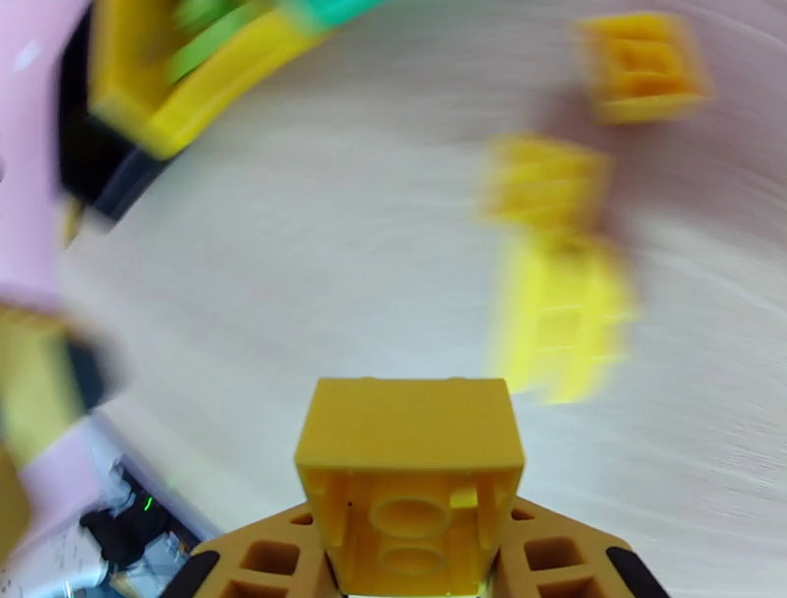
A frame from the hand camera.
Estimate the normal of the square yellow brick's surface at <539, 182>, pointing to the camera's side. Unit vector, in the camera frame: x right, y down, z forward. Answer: (-0.46, 0.22, -0.86)
